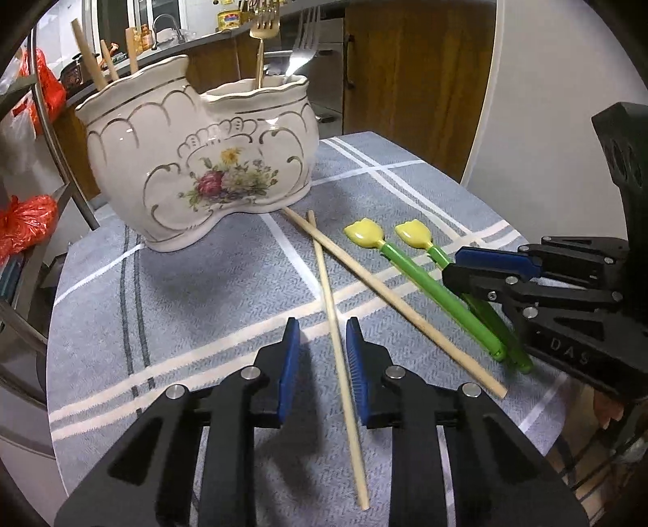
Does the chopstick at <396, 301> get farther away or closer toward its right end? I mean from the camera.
Closer.

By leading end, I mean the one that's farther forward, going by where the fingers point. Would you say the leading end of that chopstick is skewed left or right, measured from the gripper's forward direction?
Left.

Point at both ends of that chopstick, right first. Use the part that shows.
<503, 397> and <283, 208>

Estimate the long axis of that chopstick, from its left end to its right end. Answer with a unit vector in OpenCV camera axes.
[0.66, 0.59, -0.47]

